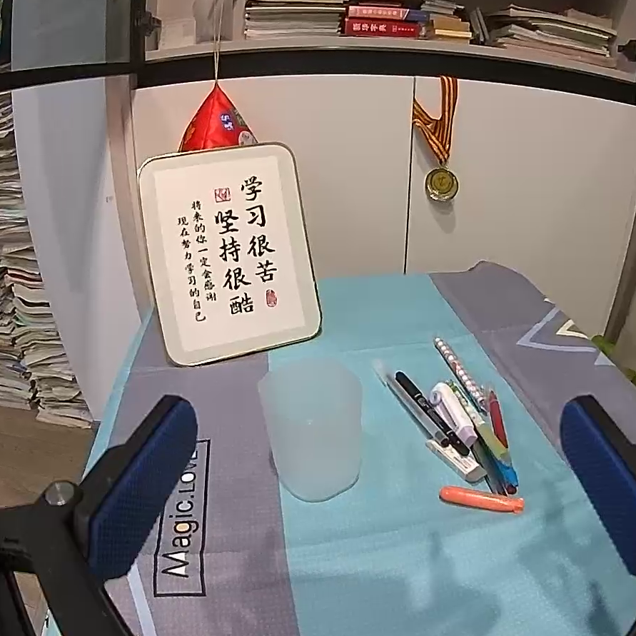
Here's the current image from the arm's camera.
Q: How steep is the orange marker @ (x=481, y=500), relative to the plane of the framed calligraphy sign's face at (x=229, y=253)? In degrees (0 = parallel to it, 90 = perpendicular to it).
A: 43 degrees
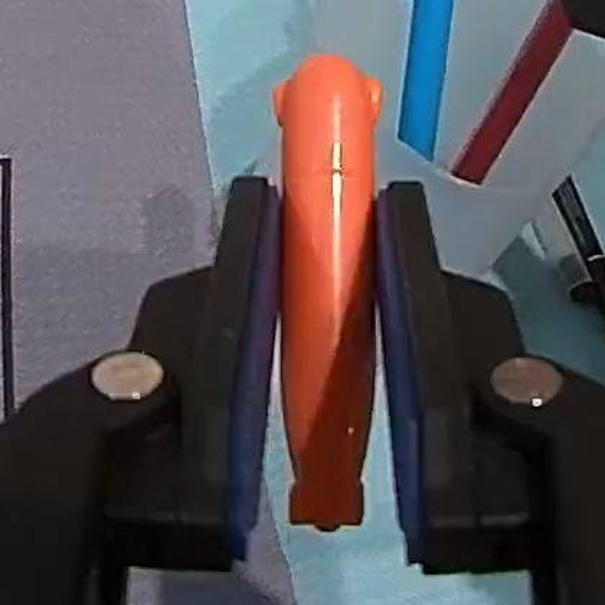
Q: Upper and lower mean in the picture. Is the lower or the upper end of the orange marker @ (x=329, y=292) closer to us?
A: The lower end
